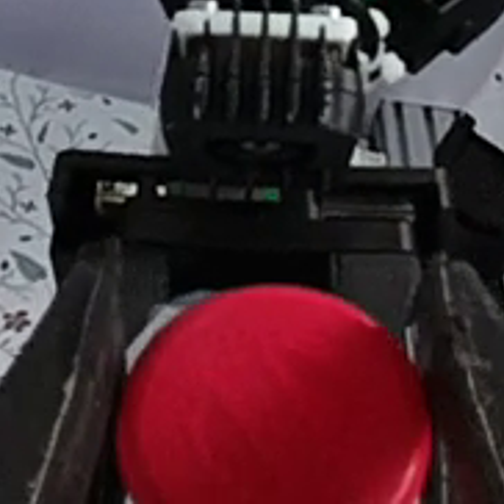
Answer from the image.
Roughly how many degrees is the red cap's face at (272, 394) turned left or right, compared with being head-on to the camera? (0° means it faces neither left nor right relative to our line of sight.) right by 4°
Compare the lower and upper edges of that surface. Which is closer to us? the lower edge
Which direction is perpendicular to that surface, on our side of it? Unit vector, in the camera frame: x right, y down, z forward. x=0.04, y=-0.42, z=-0.91
